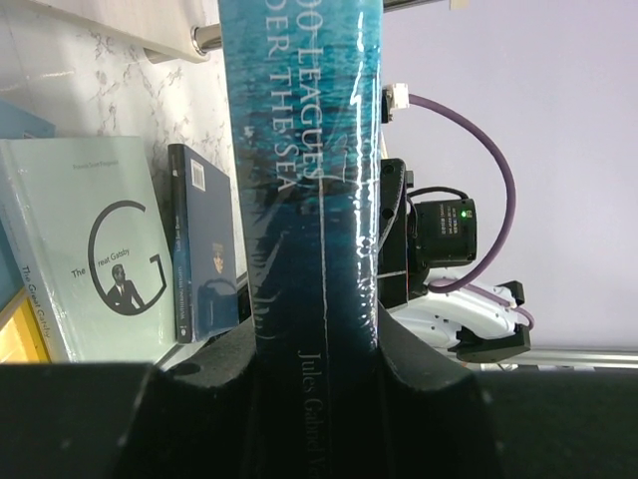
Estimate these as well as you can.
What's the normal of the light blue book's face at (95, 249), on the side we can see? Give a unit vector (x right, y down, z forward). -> x=0.97, y=-0.09, z=-0.23
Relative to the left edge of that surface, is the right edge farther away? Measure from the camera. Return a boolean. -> true
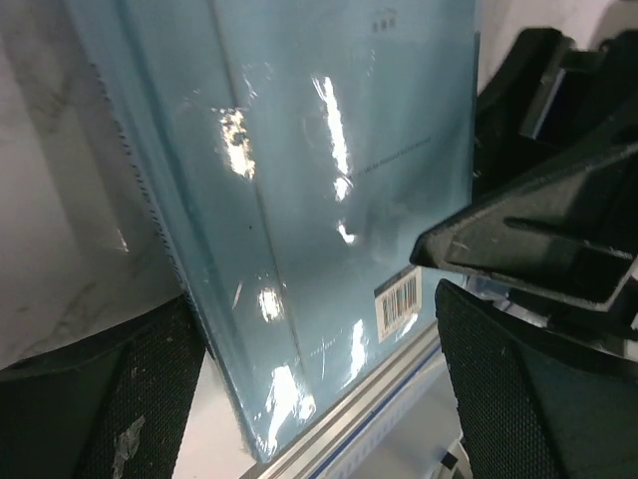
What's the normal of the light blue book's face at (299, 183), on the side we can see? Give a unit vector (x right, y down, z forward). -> x=0.65, y=0.29, z=-0.71
